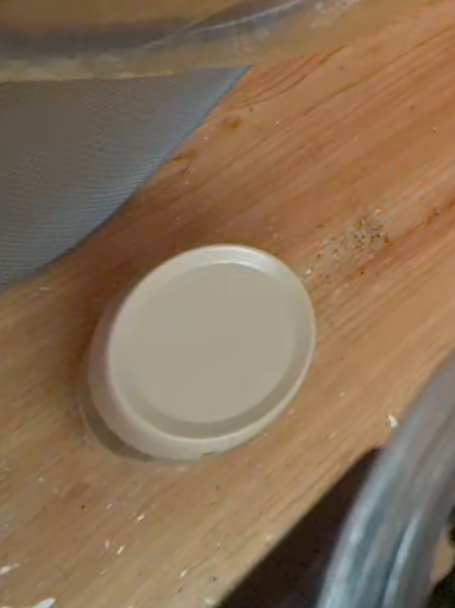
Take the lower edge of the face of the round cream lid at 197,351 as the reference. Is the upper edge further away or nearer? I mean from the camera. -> Further away
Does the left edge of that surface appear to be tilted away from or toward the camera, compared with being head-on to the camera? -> Toward the camera
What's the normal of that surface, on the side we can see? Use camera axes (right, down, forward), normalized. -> [0.26, -0.18, -0.95]
